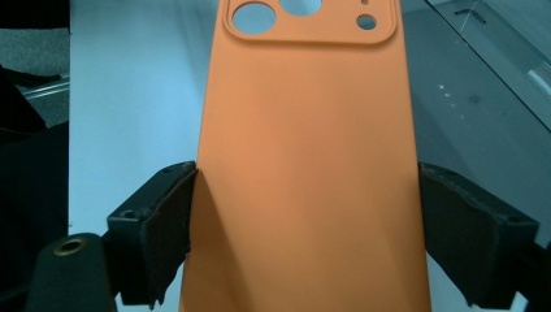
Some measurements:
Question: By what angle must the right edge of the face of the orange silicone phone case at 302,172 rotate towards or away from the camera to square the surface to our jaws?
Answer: turn it 2° away from the camera

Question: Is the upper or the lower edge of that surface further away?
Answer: upper

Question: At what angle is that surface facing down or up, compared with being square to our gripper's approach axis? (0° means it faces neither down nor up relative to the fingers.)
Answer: 33° up

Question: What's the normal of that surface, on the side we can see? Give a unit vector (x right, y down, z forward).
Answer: (-0.02, -0.26, -0.96)

